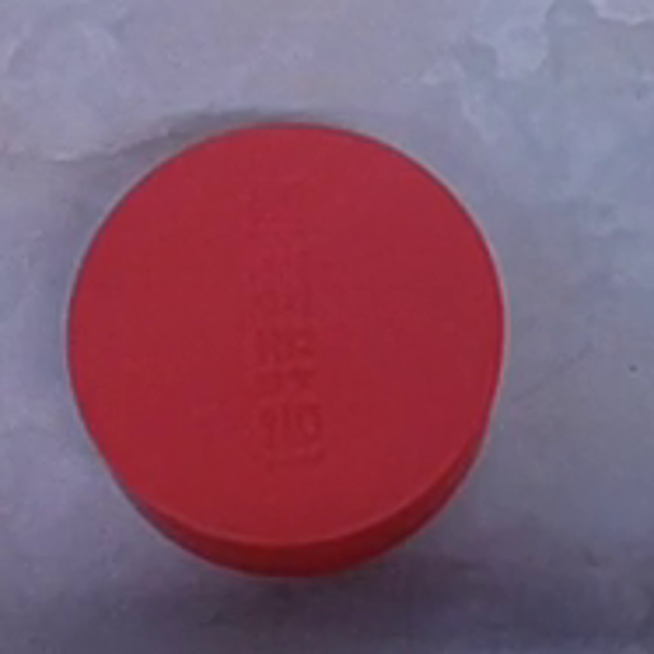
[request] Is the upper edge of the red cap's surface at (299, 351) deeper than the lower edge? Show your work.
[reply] Normal (right, down, forward): x=-0.02, y=-0.36, z=-0.93
Result: Yes
